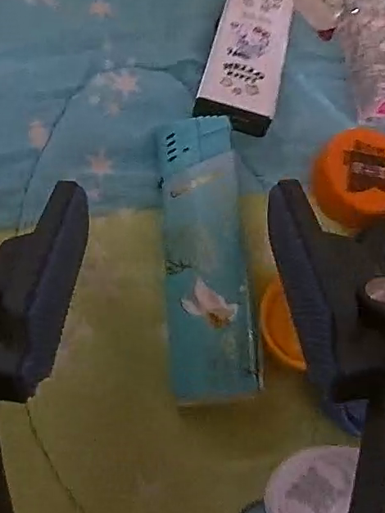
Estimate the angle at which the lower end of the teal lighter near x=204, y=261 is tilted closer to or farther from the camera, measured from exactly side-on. closer by 16 degrees
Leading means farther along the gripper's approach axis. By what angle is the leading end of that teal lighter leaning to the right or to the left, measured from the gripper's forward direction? left by 6 degrees
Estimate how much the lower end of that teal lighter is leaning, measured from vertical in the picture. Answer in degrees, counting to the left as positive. -6
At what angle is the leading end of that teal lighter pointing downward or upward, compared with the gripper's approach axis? up by 37 degrees
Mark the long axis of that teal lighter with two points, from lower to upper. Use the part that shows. x=219, y=402 and x=188, y=118
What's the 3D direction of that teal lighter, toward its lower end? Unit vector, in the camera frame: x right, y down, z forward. [0.09, 0.96, -0.27]
